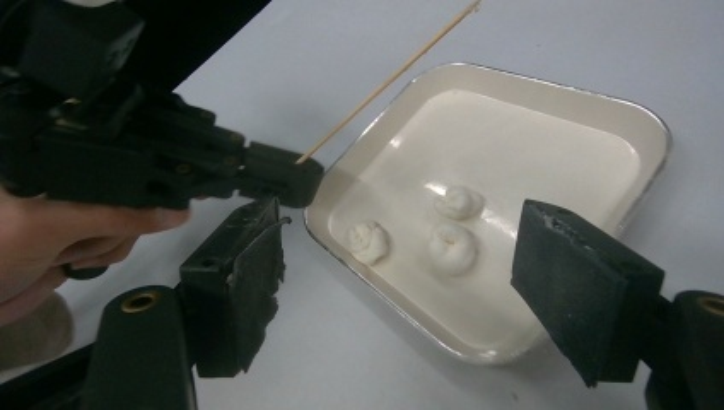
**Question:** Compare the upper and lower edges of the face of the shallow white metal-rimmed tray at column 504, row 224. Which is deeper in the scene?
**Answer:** upper

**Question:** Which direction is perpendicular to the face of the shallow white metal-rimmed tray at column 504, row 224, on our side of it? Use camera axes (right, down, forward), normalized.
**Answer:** [-0.38, -0.51, -0.77]

